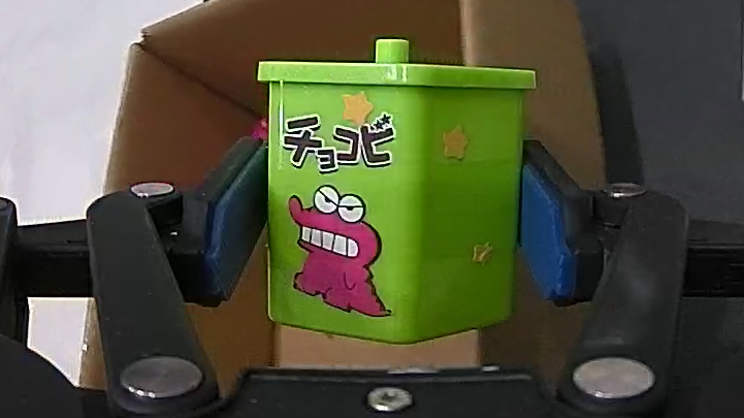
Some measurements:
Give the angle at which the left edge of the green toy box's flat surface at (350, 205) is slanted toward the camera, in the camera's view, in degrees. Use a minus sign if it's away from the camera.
-32
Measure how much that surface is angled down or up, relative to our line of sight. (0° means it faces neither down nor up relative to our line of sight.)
9° down
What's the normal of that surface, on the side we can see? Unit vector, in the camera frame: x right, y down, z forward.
(-0.51, 0.14, -0.85)
